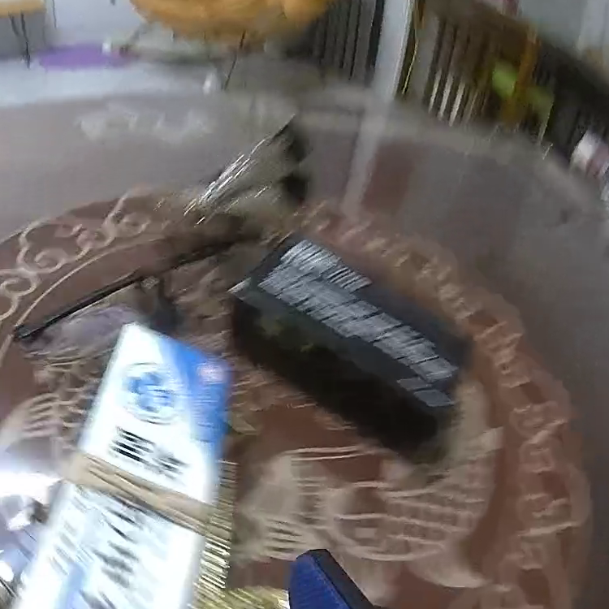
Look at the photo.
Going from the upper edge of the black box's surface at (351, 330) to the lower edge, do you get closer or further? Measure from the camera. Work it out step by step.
Normal (right, down, forward): (0.25, -0.71, -0.66)
Result: closer
